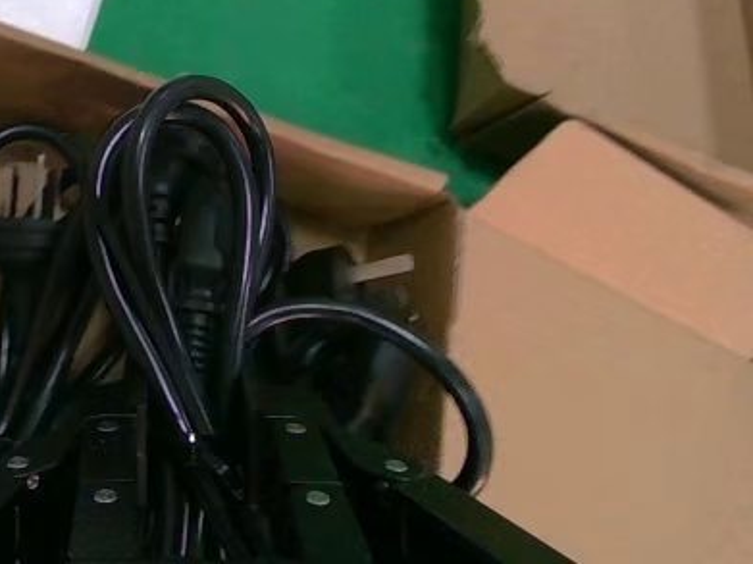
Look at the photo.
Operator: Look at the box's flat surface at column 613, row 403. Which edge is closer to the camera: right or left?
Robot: the left edge
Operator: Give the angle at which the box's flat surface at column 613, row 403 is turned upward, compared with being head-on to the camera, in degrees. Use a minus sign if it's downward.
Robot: 2
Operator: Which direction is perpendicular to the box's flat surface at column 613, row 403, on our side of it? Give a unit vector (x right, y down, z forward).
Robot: [0.69, -0.09, -0.72]
